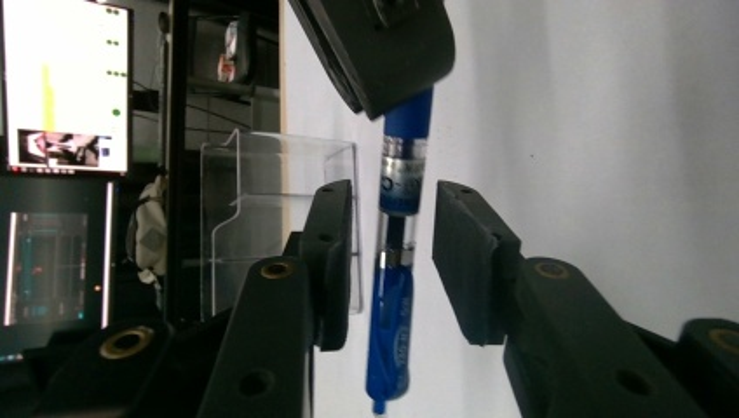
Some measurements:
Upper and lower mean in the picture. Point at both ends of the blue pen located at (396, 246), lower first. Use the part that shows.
(382, 416) and (408, 88)
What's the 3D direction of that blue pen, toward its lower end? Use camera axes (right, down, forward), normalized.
(-0.05, 0.95, 0.31)
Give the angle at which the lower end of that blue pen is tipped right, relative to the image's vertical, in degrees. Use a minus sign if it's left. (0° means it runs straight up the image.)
-4
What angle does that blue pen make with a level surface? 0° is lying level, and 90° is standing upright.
7°
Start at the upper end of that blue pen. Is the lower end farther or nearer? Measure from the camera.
farther
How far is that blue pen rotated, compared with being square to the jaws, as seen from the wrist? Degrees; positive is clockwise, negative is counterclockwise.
3
